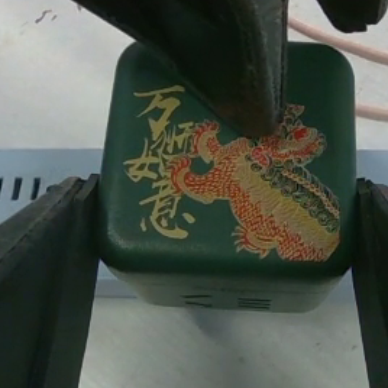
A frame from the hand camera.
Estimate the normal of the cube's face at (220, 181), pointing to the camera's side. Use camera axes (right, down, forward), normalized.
(-0.07, -0.37, -0.93)
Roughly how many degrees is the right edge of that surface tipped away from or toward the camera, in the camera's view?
toward the camera by 2°
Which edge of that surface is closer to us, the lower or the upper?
the lower edge
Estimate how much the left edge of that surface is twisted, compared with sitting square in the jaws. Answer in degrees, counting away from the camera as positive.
0
